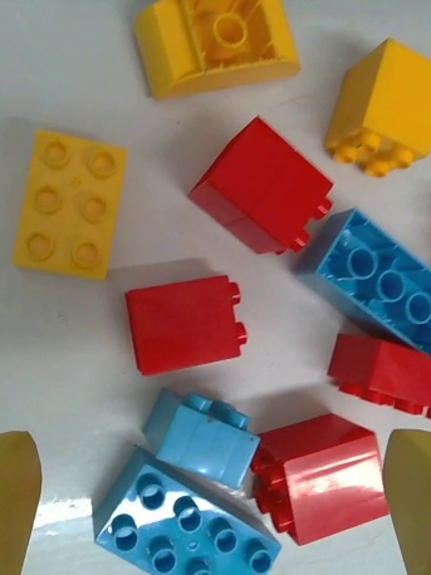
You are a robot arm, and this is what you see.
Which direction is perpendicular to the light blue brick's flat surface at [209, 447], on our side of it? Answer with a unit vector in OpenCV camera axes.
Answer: x=0.27, y=0.00, z=-0.96
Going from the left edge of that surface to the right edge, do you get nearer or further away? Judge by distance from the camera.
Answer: further away
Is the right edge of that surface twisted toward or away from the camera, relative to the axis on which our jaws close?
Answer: away
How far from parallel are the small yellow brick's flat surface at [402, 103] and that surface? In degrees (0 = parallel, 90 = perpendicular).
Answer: 1 degree
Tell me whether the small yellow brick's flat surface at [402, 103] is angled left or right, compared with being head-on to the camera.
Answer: right
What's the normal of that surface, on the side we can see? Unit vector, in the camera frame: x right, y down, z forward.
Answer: x=0.27, y=-0.01, z=-0.96
